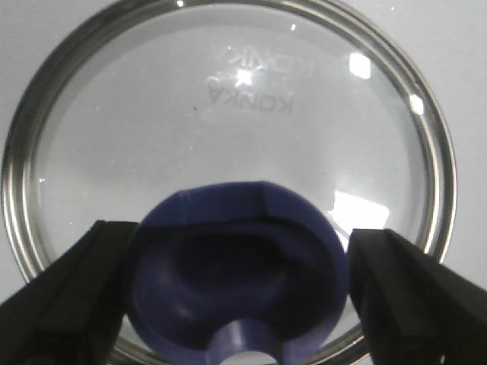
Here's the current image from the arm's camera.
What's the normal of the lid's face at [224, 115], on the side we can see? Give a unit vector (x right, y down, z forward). (0.03, 0.28, -0.96)
